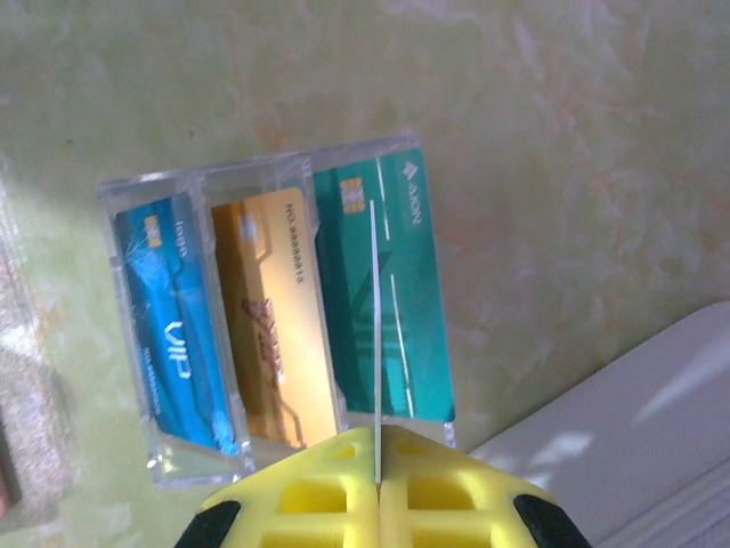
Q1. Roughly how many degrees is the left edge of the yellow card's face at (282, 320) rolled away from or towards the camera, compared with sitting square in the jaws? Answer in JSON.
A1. {"direction": "away", "degrees": 34}

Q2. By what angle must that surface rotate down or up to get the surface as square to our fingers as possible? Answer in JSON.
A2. {"turn": "down", "degrees": 16}

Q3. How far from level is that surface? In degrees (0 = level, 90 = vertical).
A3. 43 degrees

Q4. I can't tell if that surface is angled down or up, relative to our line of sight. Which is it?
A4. down

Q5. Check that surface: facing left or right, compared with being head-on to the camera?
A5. left

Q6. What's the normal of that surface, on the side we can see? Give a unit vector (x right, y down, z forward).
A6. x=-0.57, y=0.14, z=-0.81

